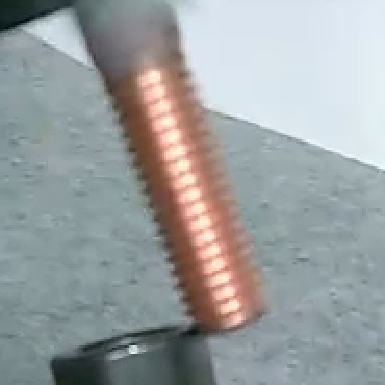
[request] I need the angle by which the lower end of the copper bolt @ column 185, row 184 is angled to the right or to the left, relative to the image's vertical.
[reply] 18° right.
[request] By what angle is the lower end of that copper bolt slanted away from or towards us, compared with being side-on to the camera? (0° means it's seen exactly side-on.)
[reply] 1° towards.
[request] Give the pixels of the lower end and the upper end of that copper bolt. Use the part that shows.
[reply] column 232, row 329 and column 134, row 29
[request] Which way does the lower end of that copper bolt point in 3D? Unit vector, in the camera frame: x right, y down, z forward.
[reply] [0.31, 0.95, -0.01]
